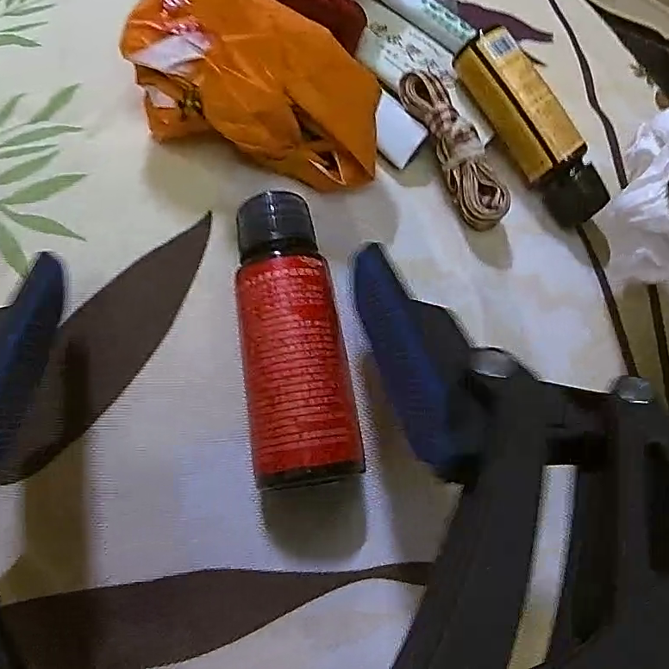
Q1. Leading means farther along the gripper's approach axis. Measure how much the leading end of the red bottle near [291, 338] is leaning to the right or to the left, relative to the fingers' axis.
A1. 5° left

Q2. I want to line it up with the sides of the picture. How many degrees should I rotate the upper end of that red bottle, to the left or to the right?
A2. turn it 9° right

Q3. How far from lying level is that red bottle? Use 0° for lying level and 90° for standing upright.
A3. 2°

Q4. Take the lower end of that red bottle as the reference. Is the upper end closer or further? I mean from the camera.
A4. further

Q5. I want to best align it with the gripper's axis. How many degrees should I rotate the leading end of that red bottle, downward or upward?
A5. turn it 32° down

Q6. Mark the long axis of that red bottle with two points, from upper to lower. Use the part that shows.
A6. [267, 191] and [312, 483]

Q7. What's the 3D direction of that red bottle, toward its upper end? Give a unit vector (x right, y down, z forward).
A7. [-0.19, -0.93, 0.32]

